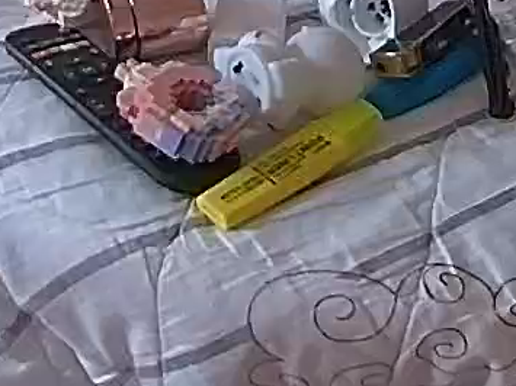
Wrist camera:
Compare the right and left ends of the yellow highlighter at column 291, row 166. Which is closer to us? left
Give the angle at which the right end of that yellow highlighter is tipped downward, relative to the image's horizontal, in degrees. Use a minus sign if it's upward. -32
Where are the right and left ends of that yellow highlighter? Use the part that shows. column 377, row 110 and column 203, row 218
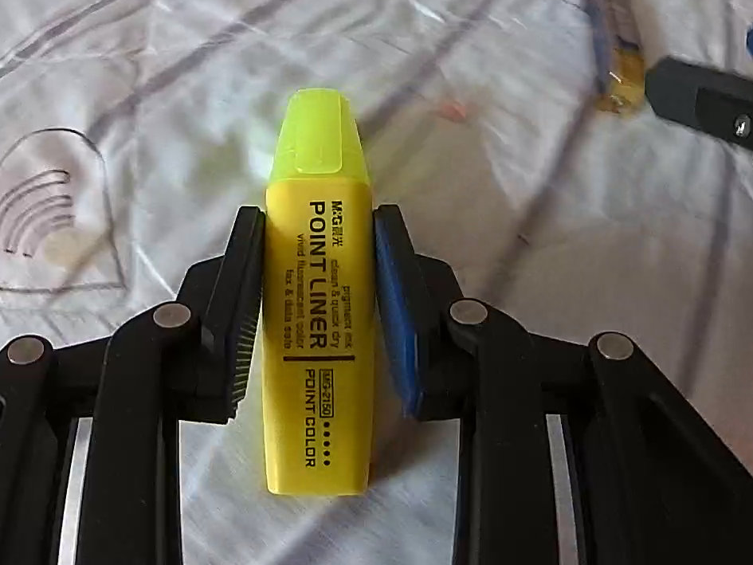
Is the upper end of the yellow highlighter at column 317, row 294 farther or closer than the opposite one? farther
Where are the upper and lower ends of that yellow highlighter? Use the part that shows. column 318, row 88 and column 316, row 497
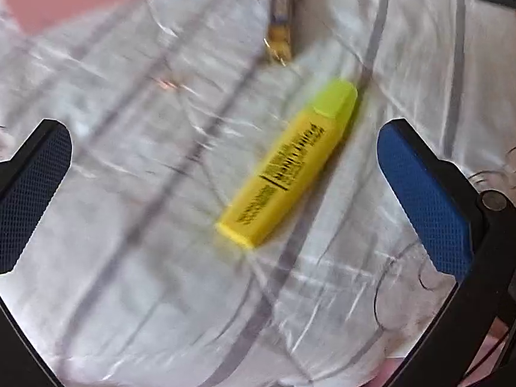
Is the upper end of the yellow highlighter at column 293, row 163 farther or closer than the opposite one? farther
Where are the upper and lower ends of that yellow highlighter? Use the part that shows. column 349, row 81 and column 231, row 240
